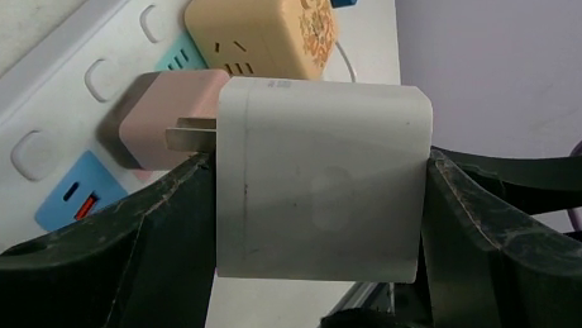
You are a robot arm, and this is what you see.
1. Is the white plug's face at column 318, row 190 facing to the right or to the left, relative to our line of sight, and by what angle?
left by 1°
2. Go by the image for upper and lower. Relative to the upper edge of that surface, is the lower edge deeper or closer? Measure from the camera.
deeper
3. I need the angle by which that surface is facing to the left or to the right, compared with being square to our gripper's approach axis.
right by 3°
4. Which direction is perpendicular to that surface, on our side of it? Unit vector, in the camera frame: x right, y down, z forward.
(-0.07, 0.29, -0.96)
